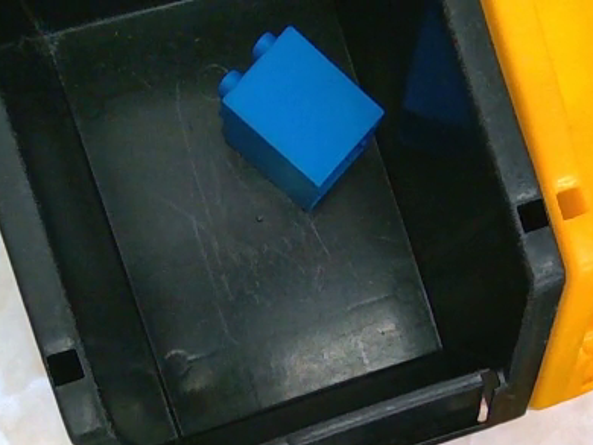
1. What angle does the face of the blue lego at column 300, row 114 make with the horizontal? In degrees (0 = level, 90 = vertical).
1 deg
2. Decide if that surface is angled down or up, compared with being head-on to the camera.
up
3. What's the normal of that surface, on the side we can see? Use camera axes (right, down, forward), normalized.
[0.05, -0.22, -0.97]
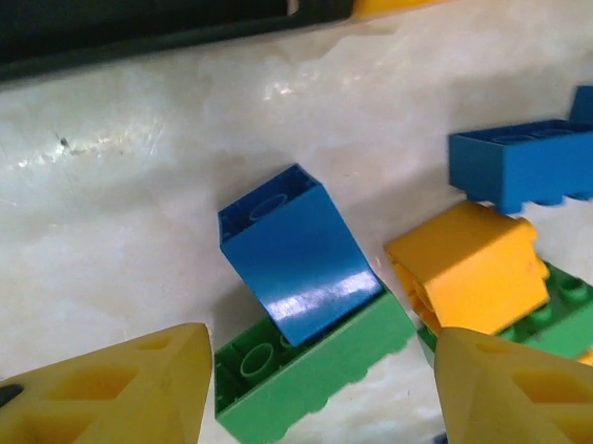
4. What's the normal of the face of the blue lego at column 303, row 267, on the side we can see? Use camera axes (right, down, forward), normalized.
[0.19, 0.30, -0.93]
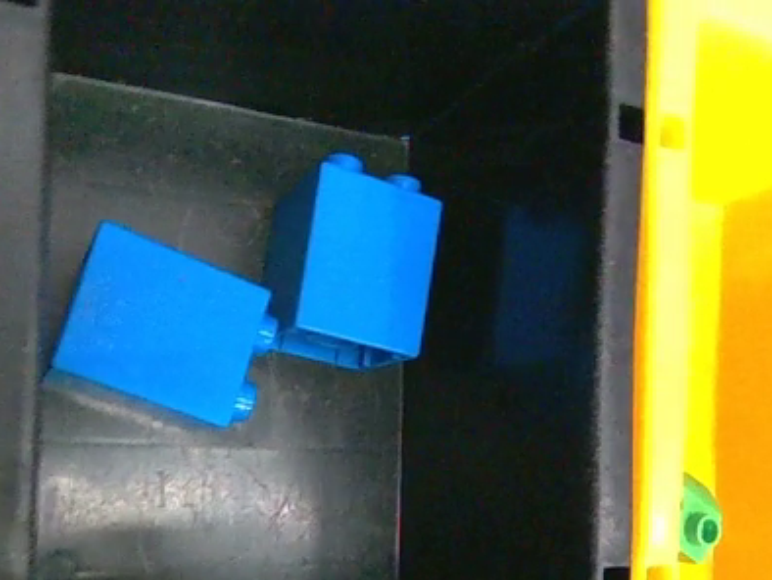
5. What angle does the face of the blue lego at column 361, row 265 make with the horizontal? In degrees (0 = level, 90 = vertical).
0 deg
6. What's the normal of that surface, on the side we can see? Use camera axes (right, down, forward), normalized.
[0.45, -0.18, -0.88]
